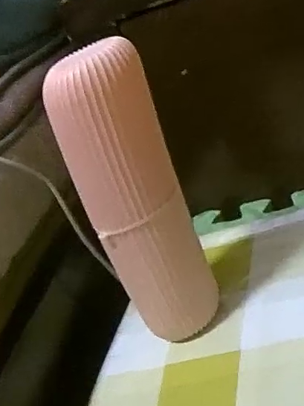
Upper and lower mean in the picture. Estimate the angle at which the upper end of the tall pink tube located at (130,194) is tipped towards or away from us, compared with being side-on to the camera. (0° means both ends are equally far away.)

Towards by 25 deg.

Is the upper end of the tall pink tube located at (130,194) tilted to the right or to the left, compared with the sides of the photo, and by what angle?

Left by 22 deg.

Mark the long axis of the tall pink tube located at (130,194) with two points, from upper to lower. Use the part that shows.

(80,49) and (197,334)

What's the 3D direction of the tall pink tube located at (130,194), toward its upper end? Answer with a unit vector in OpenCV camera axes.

(-0.38, -0.82, -0.42)

